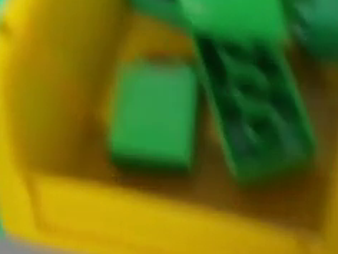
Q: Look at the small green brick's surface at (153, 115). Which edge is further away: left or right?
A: The left edge
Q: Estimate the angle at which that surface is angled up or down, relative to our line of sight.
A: Up by 23 degrees
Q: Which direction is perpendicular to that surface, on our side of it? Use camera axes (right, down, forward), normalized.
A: (-0.14, -0.37, -0.92)
